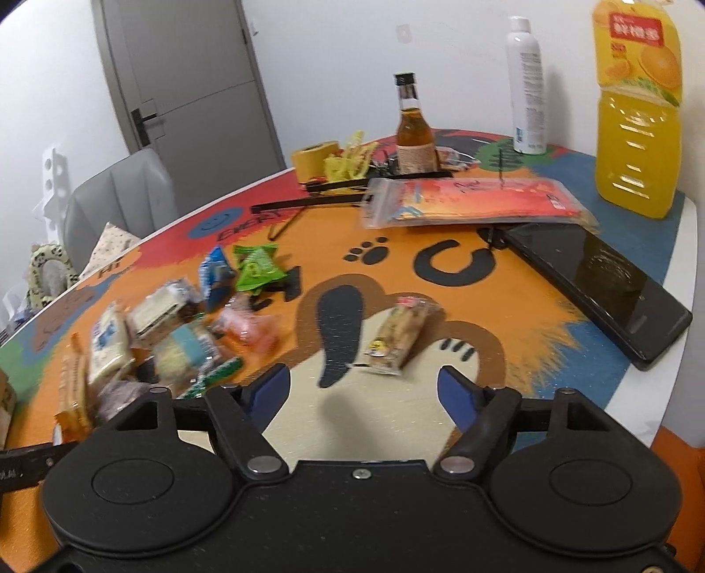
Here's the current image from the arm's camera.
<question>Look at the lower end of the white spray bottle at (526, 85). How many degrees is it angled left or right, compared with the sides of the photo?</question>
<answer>6 degrees right.</answer>
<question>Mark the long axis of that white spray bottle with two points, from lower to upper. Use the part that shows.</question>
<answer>(531, 155) and (516, 16)</answer>
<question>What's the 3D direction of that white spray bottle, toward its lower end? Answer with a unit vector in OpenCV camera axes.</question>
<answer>x=0.21, y=0.80, z=0.56</answer>
